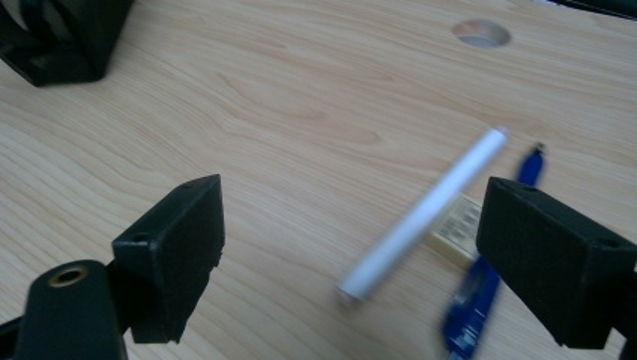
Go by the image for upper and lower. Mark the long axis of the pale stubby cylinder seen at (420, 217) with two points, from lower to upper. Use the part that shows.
(343, 299) and (504, 128)
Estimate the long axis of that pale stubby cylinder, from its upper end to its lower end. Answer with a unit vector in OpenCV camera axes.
x=-0.71, y=0.57, z=-0.42
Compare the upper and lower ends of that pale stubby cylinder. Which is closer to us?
the lower end
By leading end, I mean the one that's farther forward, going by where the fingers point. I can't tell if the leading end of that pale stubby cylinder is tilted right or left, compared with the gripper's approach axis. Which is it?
right
